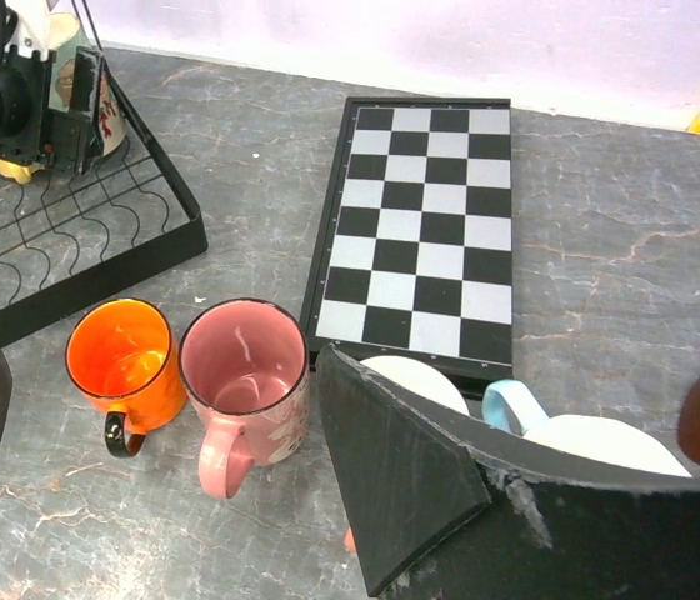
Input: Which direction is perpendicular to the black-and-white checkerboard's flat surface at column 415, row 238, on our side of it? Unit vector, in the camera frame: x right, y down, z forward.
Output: (0.05, -0.54, -0.84)
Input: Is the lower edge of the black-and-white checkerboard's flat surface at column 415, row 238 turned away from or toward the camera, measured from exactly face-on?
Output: Toward
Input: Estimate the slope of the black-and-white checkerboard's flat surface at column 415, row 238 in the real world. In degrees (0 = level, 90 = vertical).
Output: 0°
